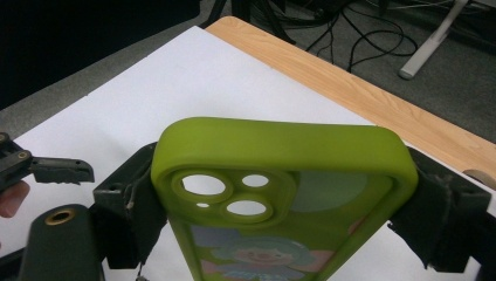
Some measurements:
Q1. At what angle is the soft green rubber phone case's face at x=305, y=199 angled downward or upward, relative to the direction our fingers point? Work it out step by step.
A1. Normal (right, down, forward): (-0.02, 0.71, -0.70)
Fingers: (-0.01, -0.31, 0.95)
Result: Down by 27°.

